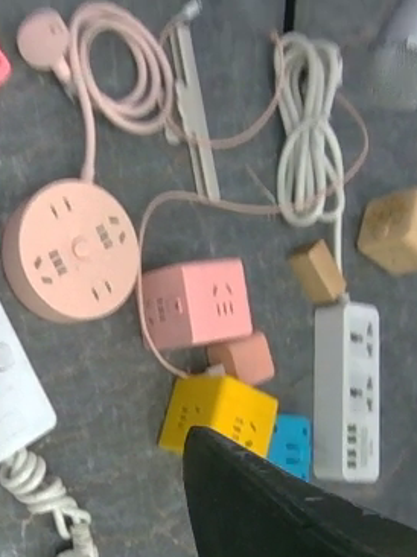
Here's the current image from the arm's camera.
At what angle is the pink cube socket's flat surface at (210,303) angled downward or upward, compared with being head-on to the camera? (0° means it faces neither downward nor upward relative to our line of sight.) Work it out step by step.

Normal (right, down, forward): [0.67, -0.14, -0.73]
Result: 9° up

